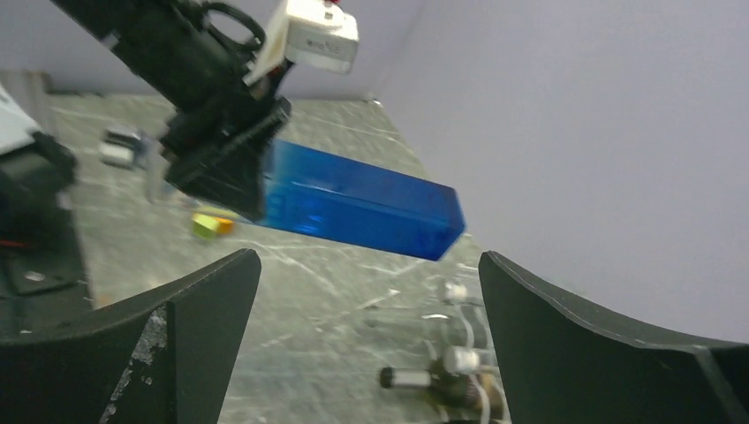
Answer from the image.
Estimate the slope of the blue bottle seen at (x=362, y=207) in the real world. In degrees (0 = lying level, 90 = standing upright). 3 deg
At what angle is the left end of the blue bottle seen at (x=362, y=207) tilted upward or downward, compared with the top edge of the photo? up by 15 deg
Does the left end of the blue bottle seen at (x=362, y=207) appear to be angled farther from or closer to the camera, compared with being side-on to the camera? closer
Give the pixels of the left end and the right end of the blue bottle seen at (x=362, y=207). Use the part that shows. (x=258, y=180) and (x=463, y=233)
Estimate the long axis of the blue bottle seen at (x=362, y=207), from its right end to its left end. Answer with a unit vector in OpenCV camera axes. [-0.92, -0.24, -0.30]
